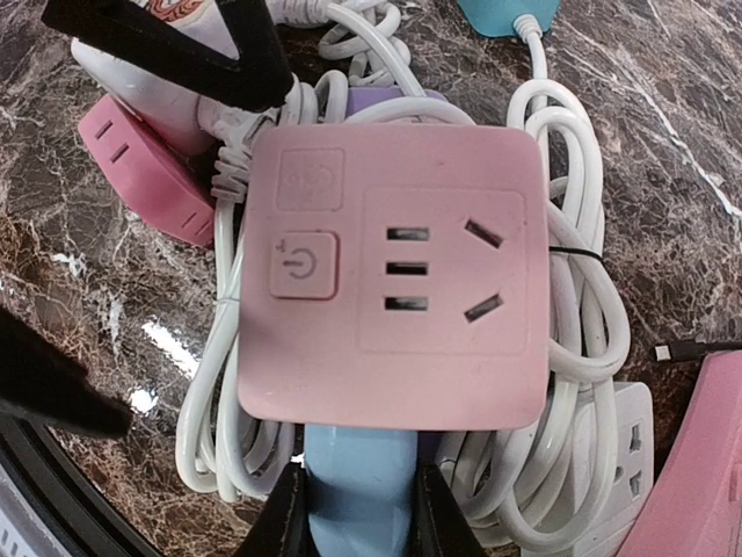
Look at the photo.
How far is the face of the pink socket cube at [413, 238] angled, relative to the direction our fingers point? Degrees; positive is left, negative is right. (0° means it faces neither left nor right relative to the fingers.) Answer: 6
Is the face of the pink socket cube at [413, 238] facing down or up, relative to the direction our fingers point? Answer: up
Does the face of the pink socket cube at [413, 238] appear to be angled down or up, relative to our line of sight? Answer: up
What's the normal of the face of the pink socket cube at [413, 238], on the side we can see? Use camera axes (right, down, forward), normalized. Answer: [-0.06, -0.11, -0.99]
